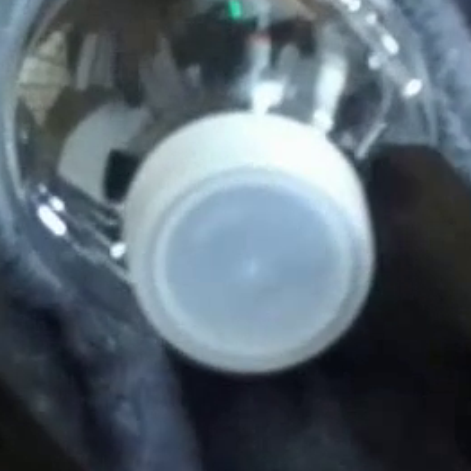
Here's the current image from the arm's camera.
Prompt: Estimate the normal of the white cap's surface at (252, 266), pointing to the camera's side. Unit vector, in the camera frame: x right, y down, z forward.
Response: [0.15, 0.47, -0.87]

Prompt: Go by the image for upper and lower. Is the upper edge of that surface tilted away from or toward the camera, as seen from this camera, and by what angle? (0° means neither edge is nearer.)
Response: 30° toward.

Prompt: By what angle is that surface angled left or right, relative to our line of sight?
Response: 11° right.

